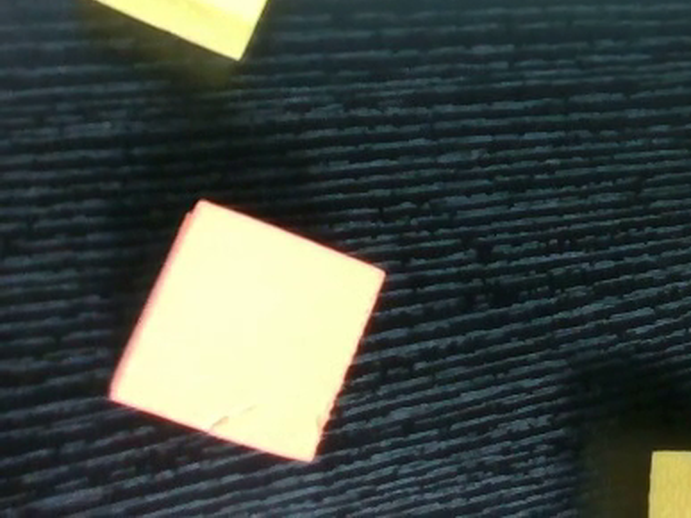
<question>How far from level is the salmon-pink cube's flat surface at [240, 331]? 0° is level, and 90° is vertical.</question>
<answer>2 degrees</answer>
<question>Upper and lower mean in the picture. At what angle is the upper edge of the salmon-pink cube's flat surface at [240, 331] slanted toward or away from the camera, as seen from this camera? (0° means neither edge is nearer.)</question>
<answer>1 degree away</answer>
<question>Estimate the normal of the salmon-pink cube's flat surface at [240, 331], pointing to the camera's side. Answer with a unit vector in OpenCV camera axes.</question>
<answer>(0.16, -0.08, -0.98)</answer>
